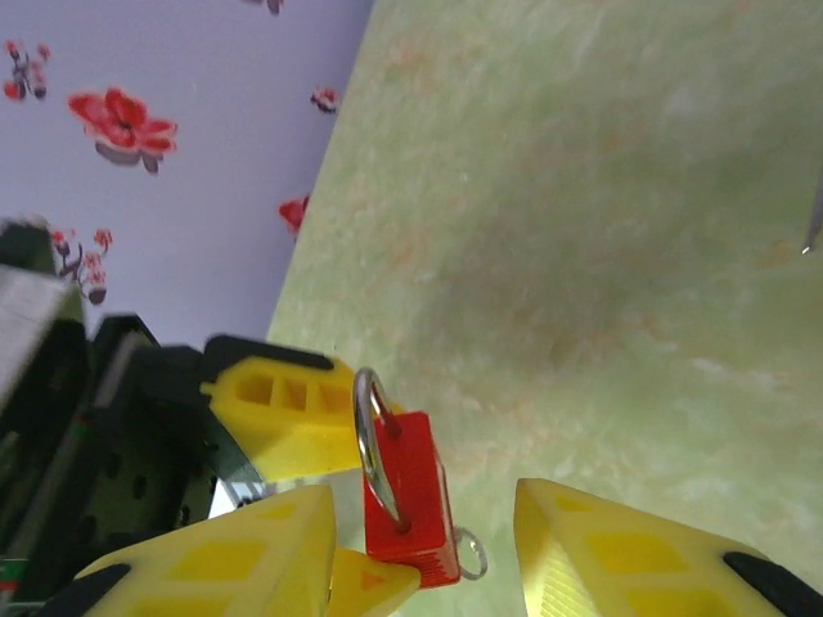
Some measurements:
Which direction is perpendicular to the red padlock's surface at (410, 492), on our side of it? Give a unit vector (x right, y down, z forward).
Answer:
[-0.15, -0.61, -0.78]
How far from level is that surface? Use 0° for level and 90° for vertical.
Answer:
44°
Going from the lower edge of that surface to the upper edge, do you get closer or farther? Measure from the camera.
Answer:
farther
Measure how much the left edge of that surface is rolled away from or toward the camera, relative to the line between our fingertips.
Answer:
away by 7°
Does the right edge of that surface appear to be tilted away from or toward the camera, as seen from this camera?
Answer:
toward
